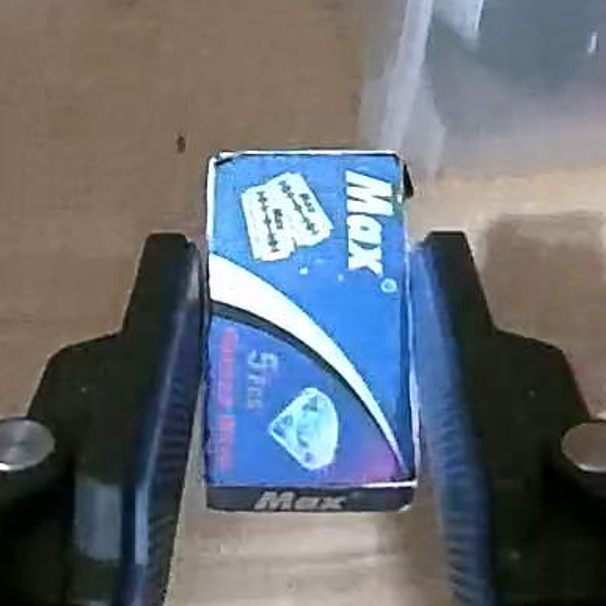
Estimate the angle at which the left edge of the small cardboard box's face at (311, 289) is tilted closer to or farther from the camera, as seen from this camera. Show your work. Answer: Normal (right, down, forward): [0.00, -0.35, -0.94]
Result: 0 deg
